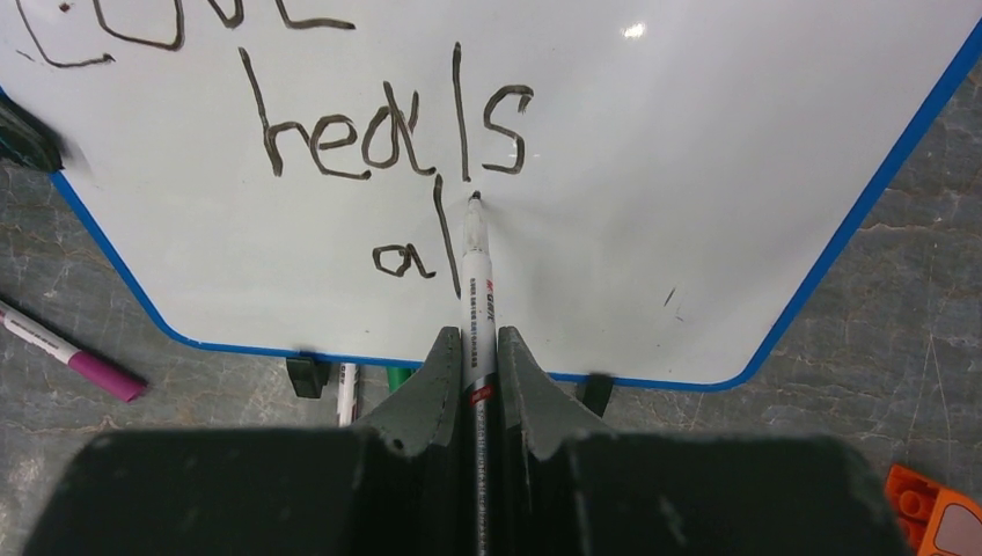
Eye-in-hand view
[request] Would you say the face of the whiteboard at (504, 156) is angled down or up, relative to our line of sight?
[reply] Down
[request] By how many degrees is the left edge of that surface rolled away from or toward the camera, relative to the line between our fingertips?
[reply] 4° away
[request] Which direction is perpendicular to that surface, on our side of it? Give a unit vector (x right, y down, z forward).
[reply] (-0.07, 0.74, -0.67)
